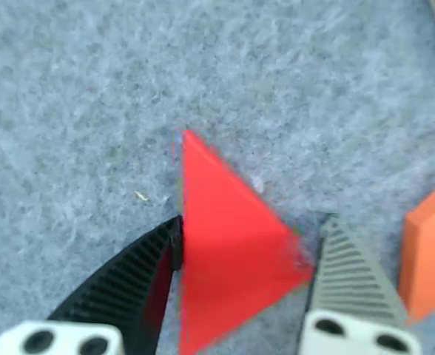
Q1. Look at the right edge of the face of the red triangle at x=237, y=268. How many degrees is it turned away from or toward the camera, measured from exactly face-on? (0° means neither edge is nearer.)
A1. 4° away

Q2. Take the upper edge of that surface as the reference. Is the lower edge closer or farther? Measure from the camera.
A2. farther

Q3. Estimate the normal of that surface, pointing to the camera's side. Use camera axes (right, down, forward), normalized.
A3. x=0.01, y=0.29, z=-0.96

